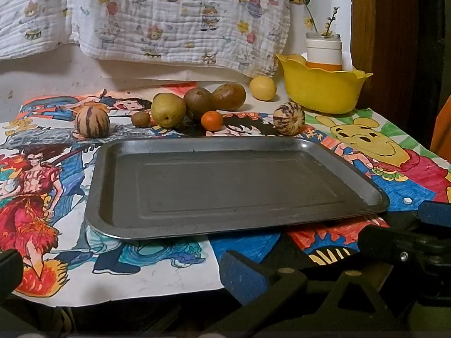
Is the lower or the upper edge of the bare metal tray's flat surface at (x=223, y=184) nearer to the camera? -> lower
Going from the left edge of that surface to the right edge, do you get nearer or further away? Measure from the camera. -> further away
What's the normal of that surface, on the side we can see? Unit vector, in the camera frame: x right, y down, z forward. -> (0.10, -0.89, -0.44)
